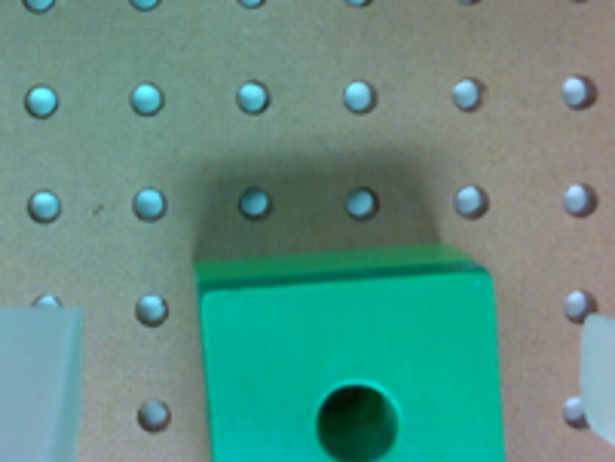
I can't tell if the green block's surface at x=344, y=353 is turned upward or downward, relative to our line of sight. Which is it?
Downward.
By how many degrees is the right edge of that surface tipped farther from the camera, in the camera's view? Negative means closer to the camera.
12
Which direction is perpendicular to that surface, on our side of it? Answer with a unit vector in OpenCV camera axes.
[0.17, 0.18, -0.97]
